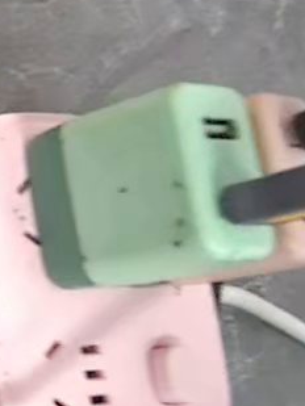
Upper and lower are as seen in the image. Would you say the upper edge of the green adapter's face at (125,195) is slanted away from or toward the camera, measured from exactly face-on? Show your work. Normal (right, down, forward): (-0.55, -0.13, -0.82)
Result: Away.
